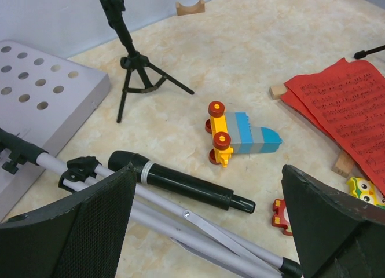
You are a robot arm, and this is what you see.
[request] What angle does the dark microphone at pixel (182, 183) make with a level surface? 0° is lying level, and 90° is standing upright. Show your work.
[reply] Ends: right (254, 209); left (110, 156)
Axis, left to right (right, down, forward): (0.92, 0.31, -0.23)
Up: (-0.10, -0.55, -0.83)
Result: 4 degrees
